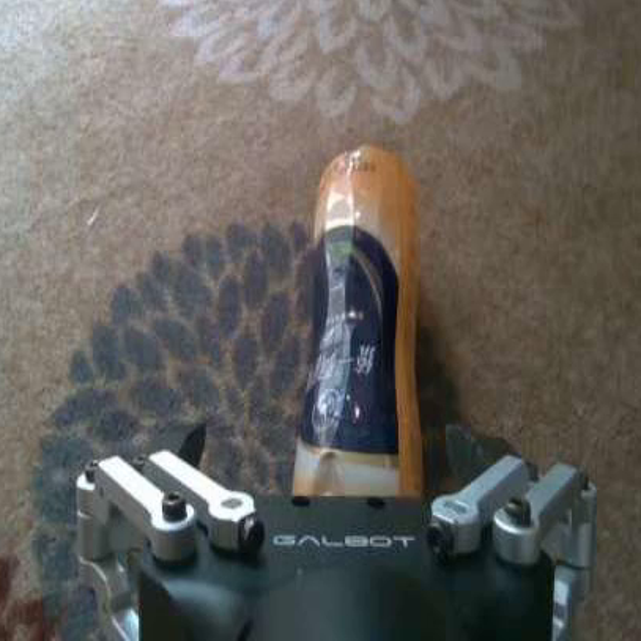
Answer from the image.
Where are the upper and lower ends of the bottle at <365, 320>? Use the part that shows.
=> <365, 147> and <364, 499>
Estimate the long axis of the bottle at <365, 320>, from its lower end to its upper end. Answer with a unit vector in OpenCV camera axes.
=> [0.05, -0.89, 0.45]
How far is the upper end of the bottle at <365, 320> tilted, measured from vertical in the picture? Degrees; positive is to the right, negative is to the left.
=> 0
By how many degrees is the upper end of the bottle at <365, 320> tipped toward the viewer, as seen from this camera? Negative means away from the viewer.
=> -29
